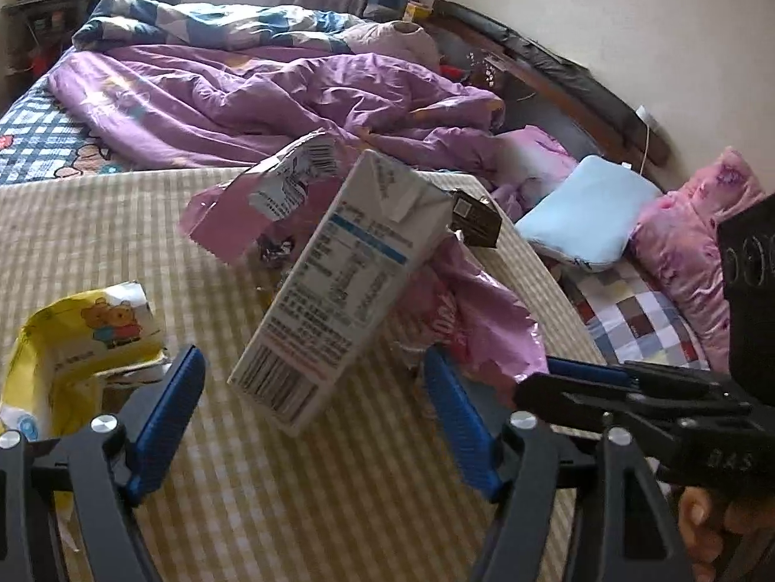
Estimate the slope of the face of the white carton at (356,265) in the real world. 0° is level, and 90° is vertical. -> 55 degrees
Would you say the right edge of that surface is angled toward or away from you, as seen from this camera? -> Toward
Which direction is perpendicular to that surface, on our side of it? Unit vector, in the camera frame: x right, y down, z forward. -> x=-0.08, y=0.16, z=-0.98
